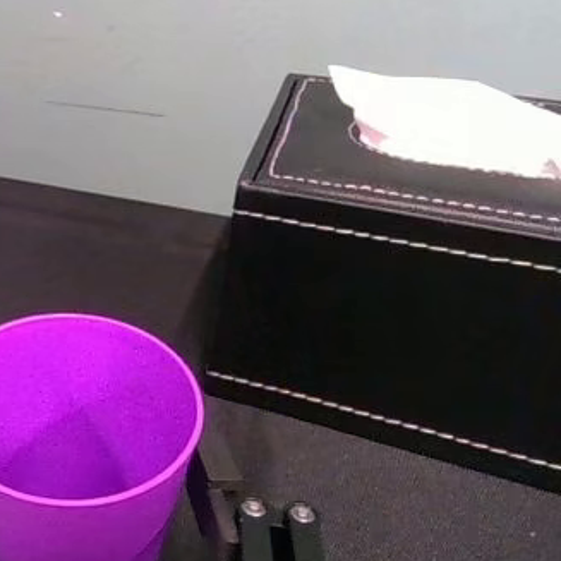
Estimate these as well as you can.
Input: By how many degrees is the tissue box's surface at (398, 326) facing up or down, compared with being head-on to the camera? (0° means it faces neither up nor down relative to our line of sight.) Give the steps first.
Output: Normal (right, down, forward): [-0.14, 0.54, -0.83]
Result: 36° down
